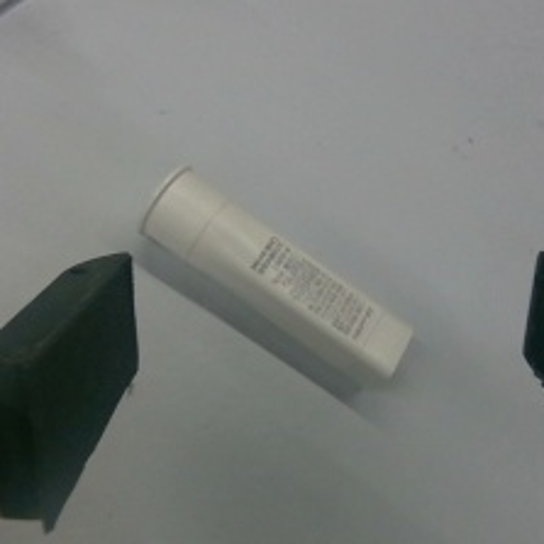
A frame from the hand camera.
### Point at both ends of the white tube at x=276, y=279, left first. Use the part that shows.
x=156, y=194 and x=398, y=365

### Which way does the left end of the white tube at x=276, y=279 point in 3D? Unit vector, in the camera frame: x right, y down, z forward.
x=-0.82, y=-0.58, z=-0.04

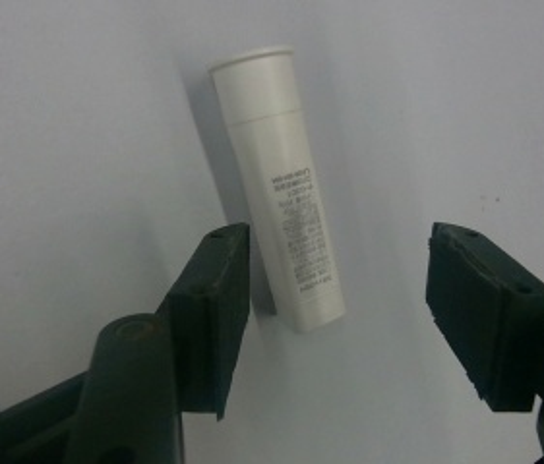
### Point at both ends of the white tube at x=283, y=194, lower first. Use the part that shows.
x=317, y=328 and x=248, y=52

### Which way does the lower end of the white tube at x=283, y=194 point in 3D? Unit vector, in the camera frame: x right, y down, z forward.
x=0.25, y=0.92, z=0.29

